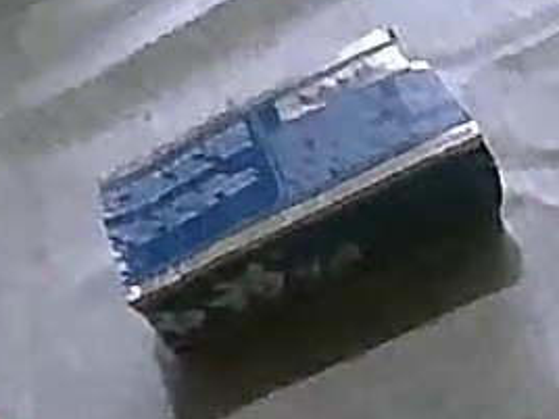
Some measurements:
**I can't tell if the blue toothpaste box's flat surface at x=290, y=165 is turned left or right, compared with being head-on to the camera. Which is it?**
Left

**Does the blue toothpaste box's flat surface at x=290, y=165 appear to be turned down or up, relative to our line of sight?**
Up

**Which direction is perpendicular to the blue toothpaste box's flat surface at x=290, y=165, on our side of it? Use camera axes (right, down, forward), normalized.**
[-0.41, -0.68, -0.61]

